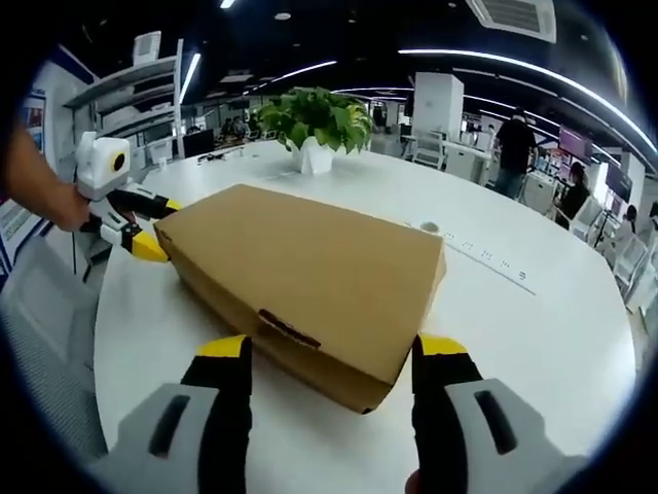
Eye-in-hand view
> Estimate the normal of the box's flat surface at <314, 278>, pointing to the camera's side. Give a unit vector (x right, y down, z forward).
(0.00, -0.82, -0.57)
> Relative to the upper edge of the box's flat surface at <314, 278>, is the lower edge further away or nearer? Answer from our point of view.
nearer
